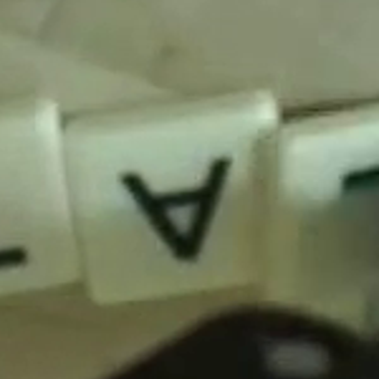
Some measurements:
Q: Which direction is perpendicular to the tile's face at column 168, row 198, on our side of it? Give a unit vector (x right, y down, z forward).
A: x=0.19, y=0.58, z=-0.79
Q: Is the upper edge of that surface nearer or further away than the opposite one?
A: nearer
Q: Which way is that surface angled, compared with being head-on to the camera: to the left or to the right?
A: to the right
